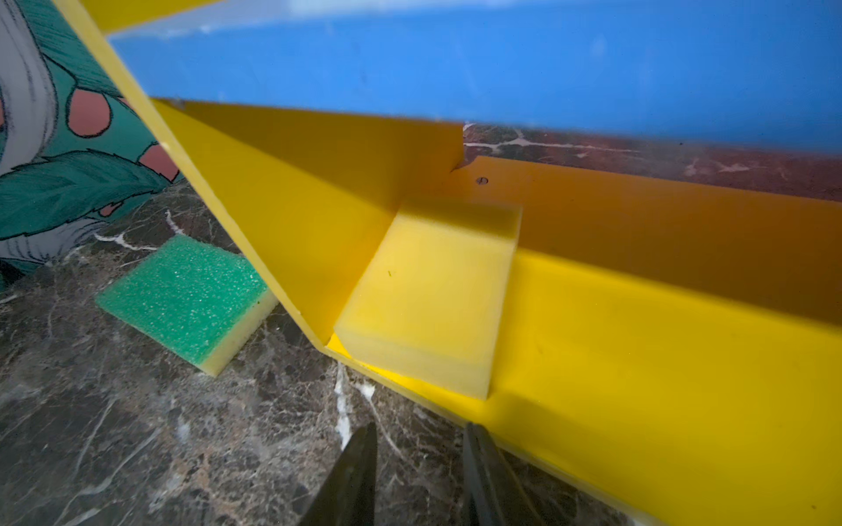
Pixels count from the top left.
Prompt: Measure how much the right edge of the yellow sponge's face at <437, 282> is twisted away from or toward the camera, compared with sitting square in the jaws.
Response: 8 deg toward the camera

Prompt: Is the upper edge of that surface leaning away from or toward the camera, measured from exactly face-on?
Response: away from the camera

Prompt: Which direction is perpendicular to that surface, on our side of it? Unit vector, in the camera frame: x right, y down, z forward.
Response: [-0.13, -0.66, -0.74]

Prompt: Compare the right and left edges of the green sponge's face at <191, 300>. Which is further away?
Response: the left edge

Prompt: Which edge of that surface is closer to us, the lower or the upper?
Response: the lower edge

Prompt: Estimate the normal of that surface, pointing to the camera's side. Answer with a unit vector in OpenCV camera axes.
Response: [-0.13, -0.69, -0.72]

